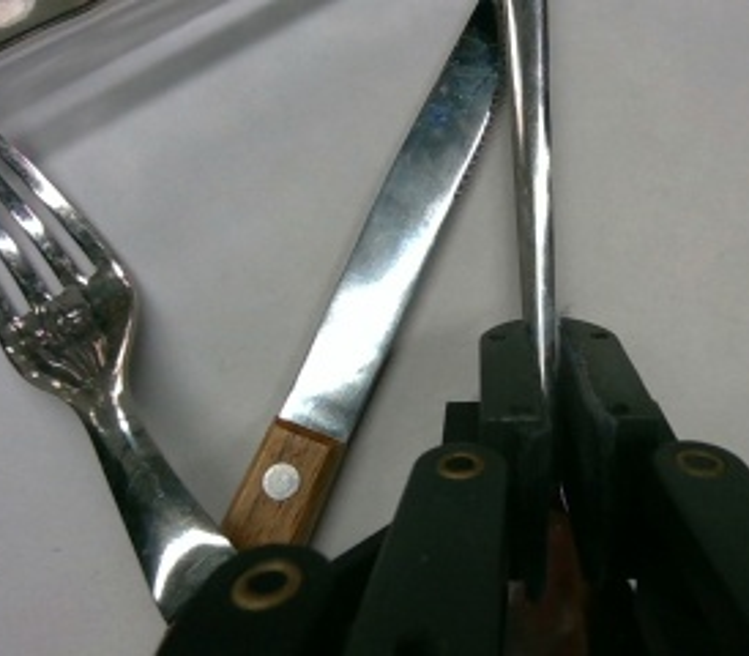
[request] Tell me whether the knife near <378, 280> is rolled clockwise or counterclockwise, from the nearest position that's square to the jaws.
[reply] clockwise
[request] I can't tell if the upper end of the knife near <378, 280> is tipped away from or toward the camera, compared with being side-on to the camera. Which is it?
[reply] away
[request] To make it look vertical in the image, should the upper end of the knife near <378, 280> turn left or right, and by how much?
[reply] turn it 25° left
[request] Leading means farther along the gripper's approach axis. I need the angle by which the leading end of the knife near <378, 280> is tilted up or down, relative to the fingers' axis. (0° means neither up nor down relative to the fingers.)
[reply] 50° up
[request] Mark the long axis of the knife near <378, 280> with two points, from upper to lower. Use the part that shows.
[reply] <503, 10> and <254, 553>
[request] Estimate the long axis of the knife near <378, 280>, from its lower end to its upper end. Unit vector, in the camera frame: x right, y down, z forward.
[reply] (0.38, -0.88, 0.29)
